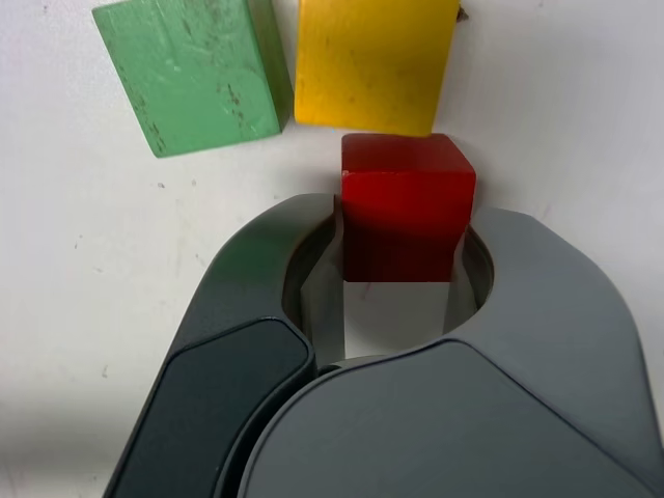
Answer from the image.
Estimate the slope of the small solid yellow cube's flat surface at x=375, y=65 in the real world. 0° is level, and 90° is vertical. 0°
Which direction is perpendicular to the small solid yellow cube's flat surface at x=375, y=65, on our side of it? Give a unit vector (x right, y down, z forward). (-0.02, 0.51, -0.86)
